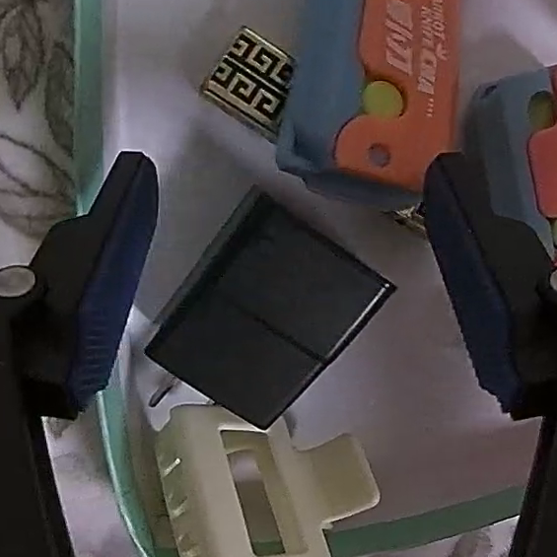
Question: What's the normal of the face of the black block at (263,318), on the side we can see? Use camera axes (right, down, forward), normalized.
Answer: [0.11, 0.25, -0.96]

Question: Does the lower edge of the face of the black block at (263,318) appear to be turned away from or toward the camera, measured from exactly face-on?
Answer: away

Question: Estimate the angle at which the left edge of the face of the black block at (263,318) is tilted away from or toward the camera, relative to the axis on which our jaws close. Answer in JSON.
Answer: {"direction": "toward", "degrees": 6}

